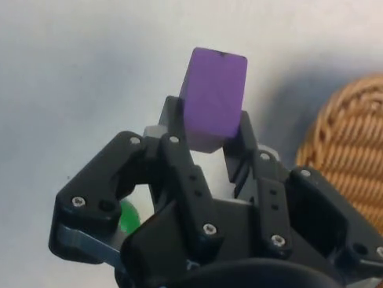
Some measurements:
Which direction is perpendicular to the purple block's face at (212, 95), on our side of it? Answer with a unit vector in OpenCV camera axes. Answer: (0.14, -0.33, -0.93)
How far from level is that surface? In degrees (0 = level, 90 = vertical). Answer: 51°.
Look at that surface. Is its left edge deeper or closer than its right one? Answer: Closer.
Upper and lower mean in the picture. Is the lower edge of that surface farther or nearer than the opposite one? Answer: Nearer.
